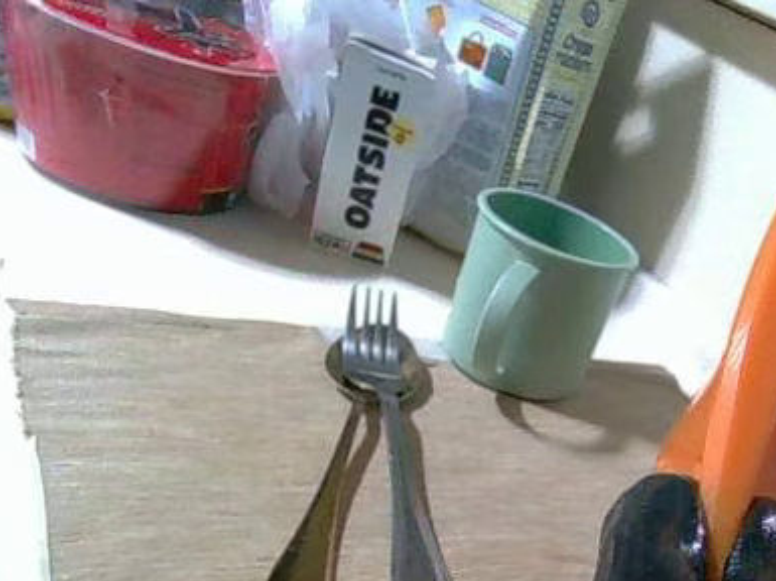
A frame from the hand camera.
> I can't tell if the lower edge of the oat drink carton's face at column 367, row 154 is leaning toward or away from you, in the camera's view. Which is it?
away
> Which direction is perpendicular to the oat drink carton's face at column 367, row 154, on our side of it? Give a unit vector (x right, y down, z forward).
(-0.09, 0.48, -0.88)
